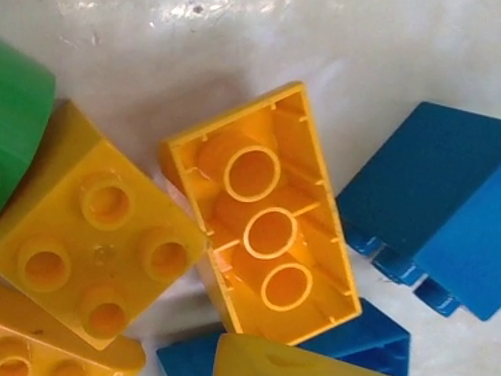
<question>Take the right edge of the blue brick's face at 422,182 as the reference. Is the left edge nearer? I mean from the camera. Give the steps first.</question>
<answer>Normal (right, down, forward): [-0.63, -0.54, -0.57]
Result: No.</answer>
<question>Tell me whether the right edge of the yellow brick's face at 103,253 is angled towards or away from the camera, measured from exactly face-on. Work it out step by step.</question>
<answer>Normal (right, down, forward): [0.43, 0.29, -0.86]
Result: Away from the camera.</answer>
